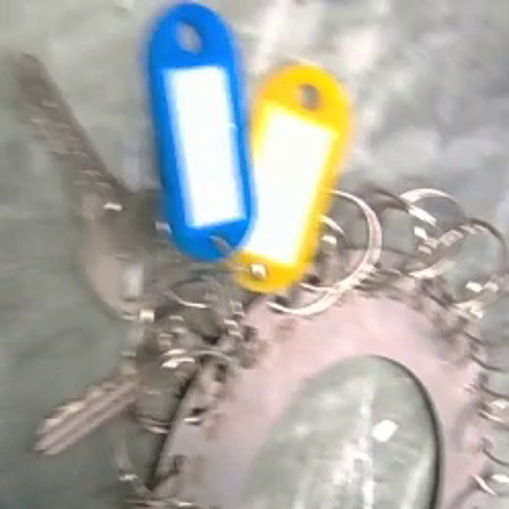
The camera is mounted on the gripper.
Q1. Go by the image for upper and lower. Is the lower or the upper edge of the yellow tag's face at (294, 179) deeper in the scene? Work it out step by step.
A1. Normal (right, down, forward): (0.38, -0.11, -0.92)
Result: Upper

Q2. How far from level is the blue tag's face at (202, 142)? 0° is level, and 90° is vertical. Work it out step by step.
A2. Normal (right, down, forward): (0.65, -0.03, -0.76)
Up: (0.69, 0.06, -0.73)
Result: 6 deg

